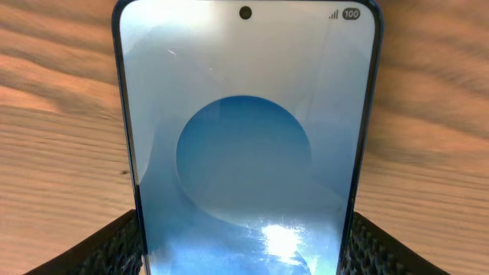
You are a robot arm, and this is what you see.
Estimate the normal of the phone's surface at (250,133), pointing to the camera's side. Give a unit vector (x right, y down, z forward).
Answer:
[-0.02, 0.28, -0.96]
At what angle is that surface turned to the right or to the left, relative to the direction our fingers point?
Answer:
1 degree left
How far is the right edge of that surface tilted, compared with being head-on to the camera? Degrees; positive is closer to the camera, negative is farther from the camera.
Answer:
0
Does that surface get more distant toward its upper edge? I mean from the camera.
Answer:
No
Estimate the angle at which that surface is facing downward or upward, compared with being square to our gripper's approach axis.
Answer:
10 degrees up
